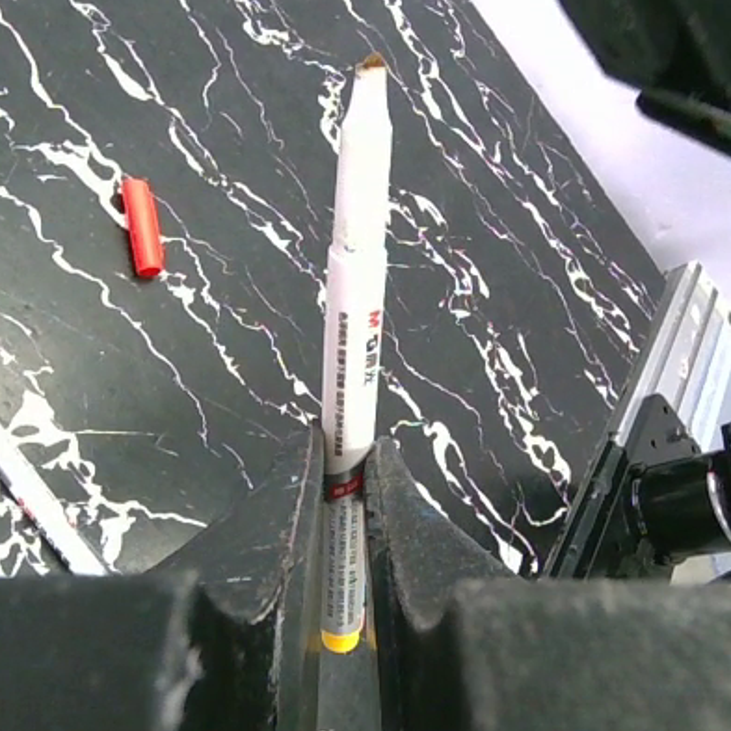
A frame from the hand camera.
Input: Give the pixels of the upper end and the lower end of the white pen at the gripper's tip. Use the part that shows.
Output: 370,54 and 336,652
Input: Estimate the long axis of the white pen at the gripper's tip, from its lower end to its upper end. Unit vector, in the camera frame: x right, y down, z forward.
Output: x=0.06, y=-0.87, z=-0.48
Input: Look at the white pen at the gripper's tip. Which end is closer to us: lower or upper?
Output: upper
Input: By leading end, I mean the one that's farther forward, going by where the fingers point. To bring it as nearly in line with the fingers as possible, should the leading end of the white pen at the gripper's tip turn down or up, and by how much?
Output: turn it down by 69°
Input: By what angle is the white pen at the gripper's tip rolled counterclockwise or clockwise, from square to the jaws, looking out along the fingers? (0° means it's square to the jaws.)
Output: clockwise by 3°
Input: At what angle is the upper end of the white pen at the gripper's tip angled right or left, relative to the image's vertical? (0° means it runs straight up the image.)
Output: right by 3°
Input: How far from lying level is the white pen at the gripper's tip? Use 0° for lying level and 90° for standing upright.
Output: 41°
